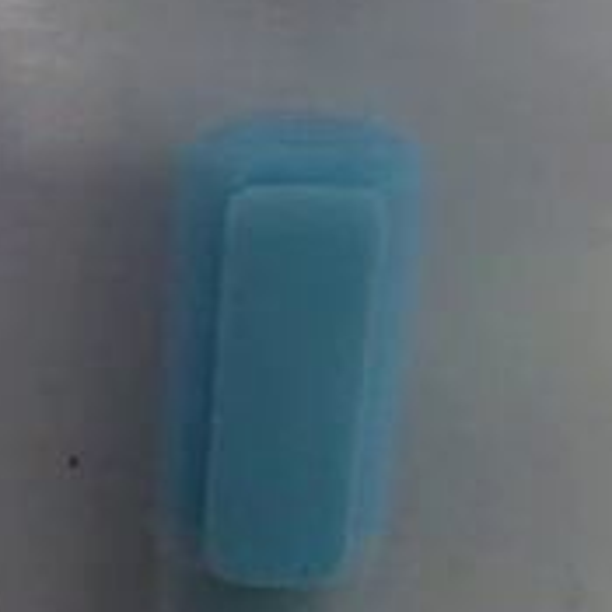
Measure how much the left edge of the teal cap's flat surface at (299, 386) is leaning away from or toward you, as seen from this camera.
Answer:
Toward by 8°
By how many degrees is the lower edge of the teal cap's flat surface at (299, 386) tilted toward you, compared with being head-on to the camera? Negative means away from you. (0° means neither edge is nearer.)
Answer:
-17
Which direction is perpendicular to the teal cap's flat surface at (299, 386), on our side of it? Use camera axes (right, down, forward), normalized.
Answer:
x=0.14, y=0.24, z=-0.96
